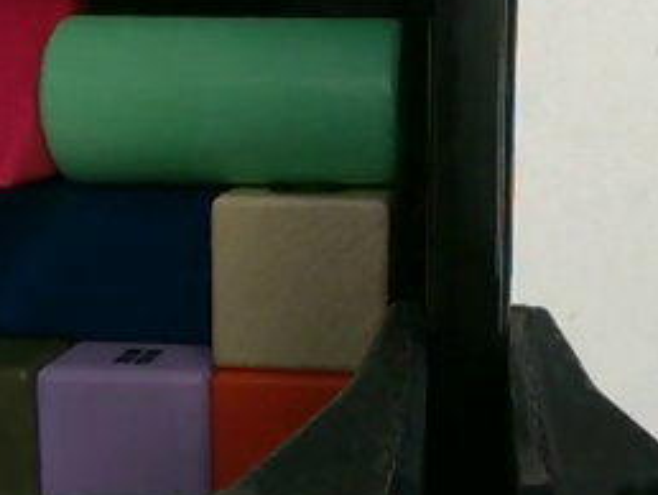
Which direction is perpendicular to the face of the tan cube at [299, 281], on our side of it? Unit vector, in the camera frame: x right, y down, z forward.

[-0.15, 0.07, -0.99]

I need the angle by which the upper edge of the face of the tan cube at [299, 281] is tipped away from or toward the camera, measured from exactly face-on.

Toward the camera by 6°

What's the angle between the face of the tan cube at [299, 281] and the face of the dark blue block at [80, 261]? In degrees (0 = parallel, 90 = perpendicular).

7°

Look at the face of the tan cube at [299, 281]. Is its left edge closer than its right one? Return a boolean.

False

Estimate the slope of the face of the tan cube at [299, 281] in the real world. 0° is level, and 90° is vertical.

39°

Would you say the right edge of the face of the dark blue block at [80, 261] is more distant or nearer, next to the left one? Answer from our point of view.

Nearer

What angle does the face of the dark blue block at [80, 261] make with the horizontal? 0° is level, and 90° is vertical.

43°

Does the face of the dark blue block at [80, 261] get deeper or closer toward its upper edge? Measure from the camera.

Closer

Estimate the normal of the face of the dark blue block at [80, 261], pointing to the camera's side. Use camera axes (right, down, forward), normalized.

[-0.23, 0.15, -0.96]

